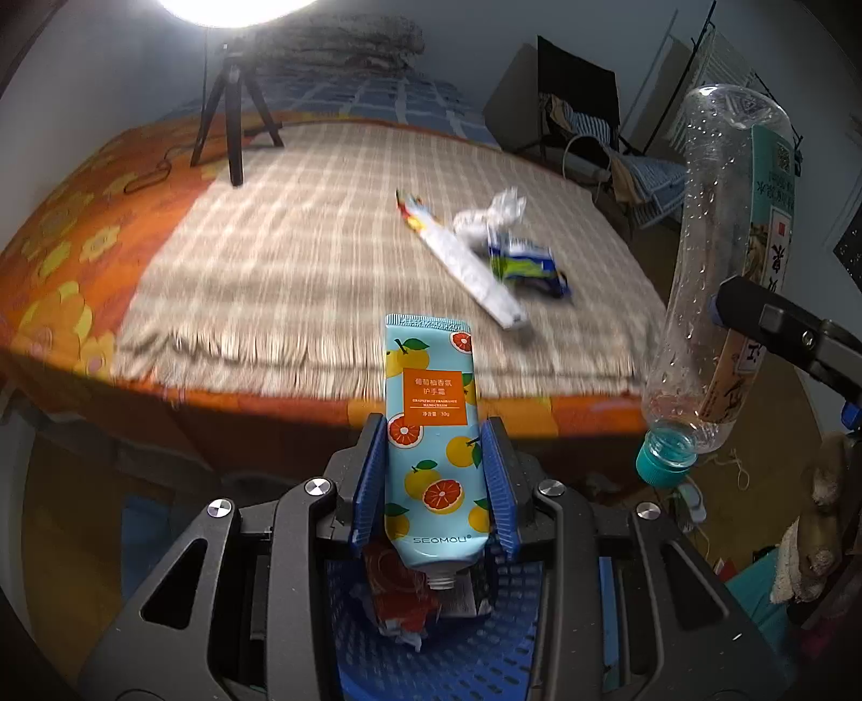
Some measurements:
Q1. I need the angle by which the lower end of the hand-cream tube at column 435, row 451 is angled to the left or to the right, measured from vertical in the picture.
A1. To the right by 3 degrees.

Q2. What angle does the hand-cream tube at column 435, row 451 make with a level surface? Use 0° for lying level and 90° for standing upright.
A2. 1 degree.

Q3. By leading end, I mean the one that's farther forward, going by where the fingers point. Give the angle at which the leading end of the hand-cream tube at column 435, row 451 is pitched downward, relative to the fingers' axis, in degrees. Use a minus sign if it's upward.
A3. -41

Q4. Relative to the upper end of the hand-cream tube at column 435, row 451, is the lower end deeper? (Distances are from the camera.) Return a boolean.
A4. False

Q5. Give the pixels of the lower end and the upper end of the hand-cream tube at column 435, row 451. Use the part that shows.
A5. column 442, row 589 and column 429, row 312

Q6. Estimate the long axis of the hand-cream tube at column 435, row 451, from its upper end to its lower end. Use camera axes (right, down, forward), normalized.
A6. [0.04, 0.84, -0.54]

